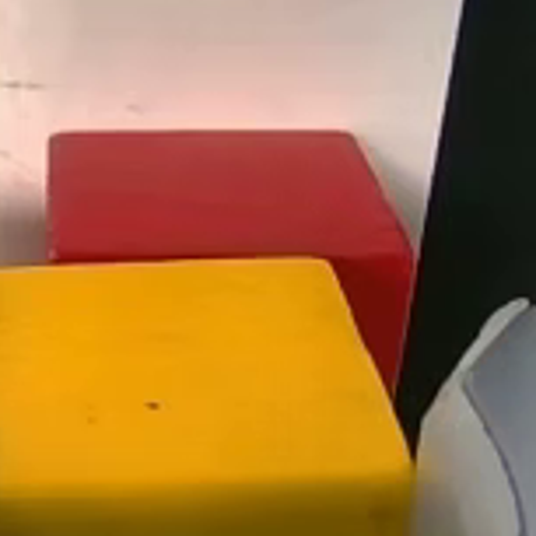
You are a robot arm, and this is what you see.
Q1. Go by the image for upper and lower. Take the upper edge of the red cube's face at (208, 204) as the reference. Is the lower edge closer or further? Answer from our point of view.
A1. closer

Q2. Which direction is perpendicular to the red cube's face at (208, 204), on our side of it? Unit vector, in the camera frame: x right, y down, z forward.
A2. [0.08, -0.90, -0.43]

